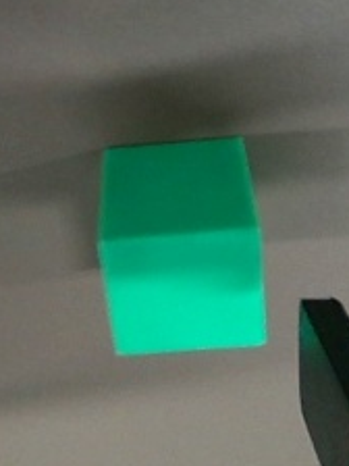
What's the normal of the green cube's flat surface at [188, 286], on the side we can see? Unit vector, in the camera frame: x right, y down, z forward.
(0.03, 0.55, -0.83)
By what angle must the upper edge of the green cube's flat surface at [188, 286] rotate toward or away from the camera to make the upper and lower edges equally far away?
Turn it away from the camera by 37°.
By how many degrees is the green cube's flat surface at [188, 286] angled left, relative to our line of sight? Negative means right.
-3
